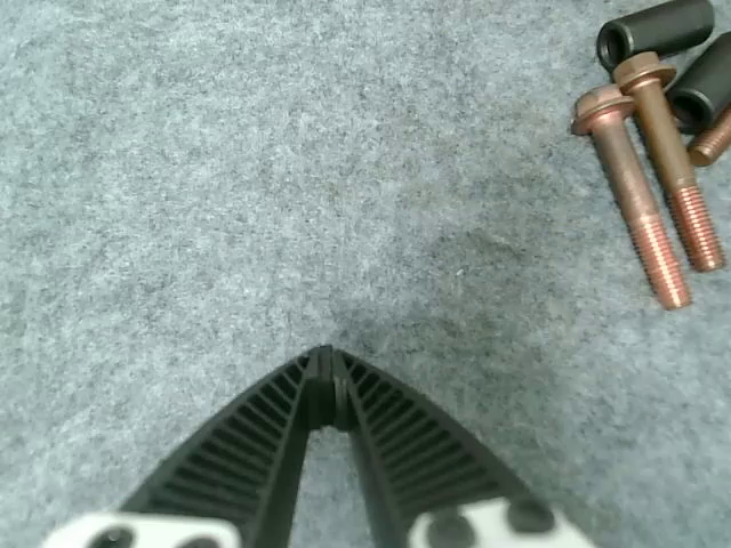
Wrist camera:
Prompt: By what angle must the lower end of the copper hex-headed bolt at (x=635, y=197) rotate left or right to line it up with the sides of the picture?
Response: Turn it left by 21°.

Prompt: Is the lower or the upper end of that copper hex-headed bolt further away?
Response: Upper.

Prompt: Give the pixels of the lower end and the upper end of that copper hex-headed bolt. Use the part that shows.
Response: (x=678, y=307) and (x=593, y=89)

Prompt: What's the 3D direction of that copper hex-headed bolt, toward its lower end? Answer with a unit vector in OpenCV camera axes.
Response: [0.24, 0.95, -0.22]

